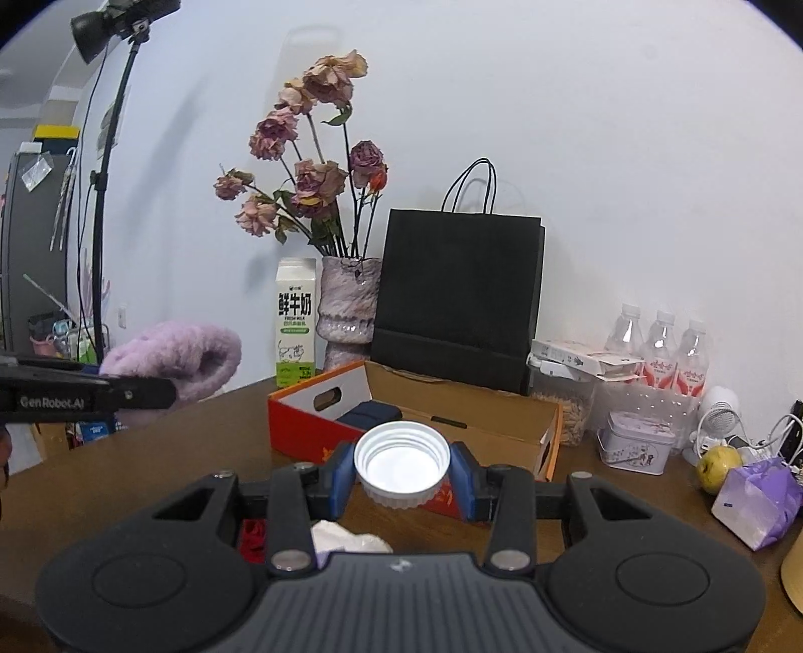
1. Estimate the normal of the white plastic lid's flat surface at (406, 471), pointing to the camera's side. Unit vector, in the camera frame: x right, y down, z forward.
(0.07, -0.79, -0.61)
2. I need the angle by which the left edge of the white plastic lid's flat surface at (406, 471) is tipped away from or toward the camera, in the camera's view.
5 deg toward
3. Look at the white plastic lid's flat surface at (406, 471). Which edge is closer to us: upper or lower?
lower
